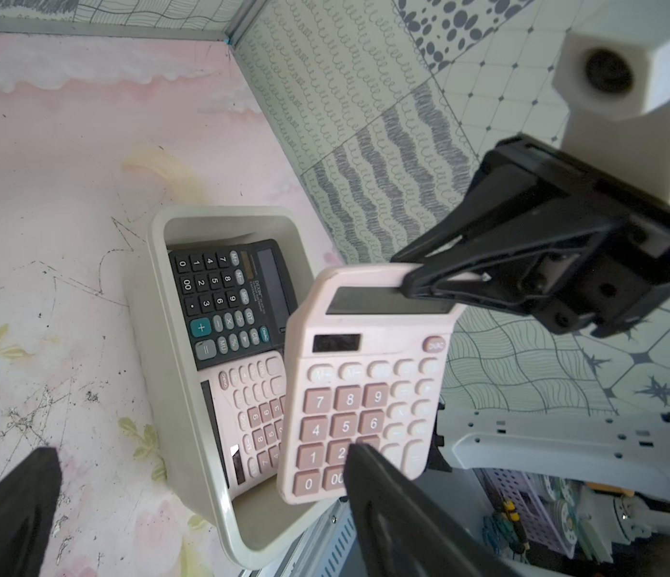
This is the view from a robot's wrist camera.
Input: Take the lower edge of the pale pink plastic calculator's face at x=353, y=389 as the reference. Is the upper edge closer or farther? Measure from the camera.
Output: closer
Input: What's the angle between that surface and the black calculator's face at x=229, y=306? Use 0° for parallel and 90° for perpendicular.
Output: 29°
